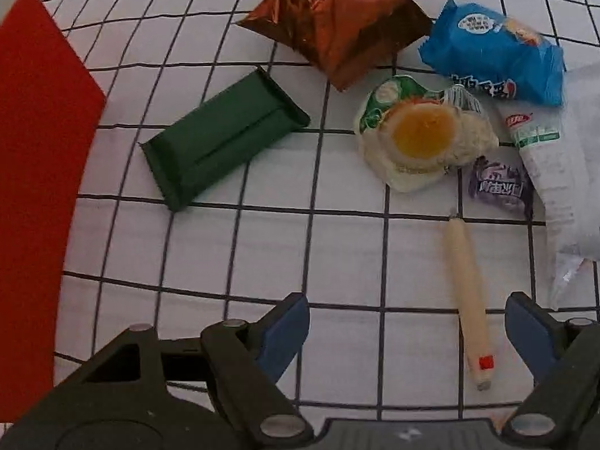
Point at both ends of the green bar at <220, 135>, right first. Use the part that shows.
<291, 88> and <152, 186>
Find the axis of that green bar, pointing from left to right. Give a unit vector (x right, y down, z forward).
[0.80, -0.60, 0.07]
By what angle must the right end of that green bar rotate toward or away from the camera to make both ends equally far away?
Turn it toward the camera by 2 deg.
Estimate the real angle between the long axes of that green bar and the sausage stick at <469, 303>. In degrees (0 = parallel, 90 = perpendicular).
58 deg.
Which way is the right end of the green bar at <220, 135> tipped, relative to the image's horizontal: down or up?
Up.
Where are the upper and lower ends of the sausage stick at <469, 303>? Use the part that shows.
<452, 217> and <485, 390>
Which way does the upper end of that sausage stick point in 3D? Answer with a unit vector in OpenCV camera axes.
[-0.07, -0.94, 0.34]
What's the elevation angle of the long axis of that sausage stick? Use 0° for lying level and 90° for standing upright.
1 deg.
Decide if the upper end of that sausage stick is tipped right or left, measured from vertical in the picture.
Left.
